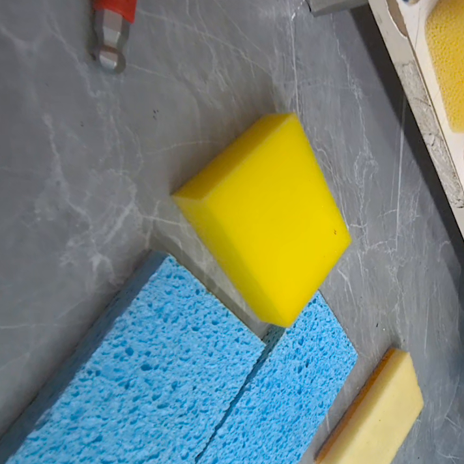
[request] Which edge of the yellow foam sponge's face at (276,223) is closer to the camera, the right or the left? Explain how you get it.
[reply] Normal (right, down, forward): [0.59, 0.08, -0.80]
Result: left
